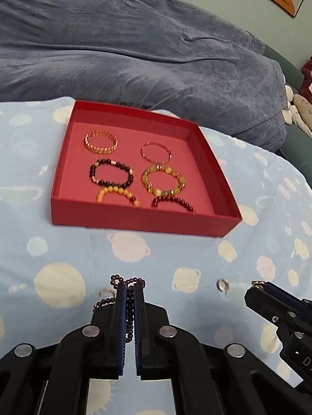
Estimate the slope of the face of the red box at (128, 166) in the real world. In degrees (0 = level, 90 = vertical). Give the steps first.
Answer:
Normal (right, down, forward): x=0.34, y=-0.60, z=-0.72
Up: x=0.33, y=-0.60, z=-0.72
Result: 0°.
